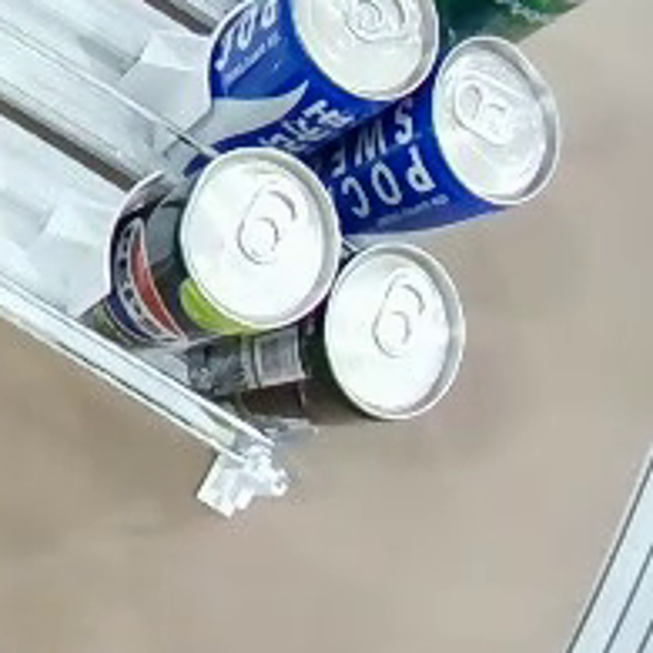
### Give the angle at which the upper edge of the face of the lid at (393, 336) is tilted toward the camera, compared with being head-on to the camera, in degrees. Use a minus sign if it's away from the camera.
-3

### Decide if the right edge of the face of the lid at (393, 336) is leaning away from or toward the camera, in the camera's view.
Away.

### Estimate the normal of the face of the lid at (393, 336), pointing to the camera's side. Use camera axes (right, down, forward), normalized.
(0.51, -0.05, -0.86)

